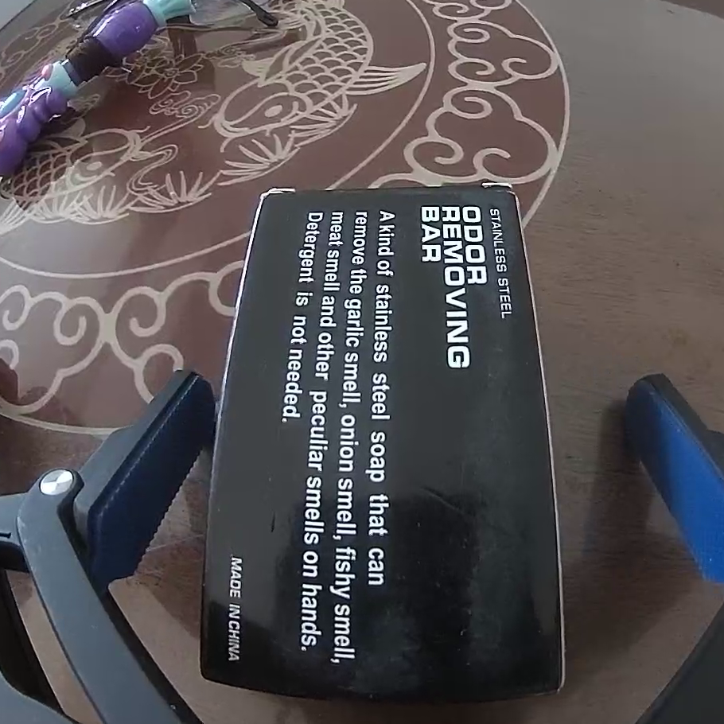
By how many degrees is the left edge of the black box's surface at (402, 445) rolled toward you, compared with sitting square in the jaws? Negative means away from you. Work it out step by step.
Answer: Normal (right, down, forward): [-0.10, -0.36, -0.93]
Line between the fingertips: [0.99, 0.02, -0.11]
Result: 0
